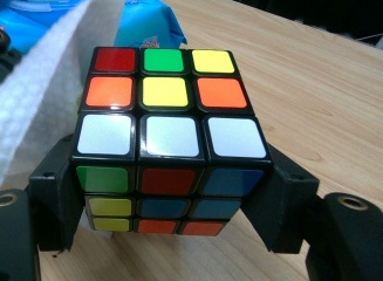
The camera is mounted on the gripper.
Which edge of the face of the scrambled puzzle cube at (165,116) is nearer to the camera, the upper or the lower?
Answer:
lower
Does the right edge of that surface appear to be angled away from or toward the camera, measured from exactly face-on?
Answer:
away
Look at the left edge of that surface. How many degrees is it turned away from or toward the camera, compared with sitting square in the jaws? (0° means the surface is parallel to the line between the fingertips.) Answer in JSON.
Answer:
{"direction": "toward", "degrees": 1}
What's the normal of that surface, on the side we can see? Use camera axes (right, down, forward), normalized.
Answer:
x=0.21, y=-0.53, z=-0.82
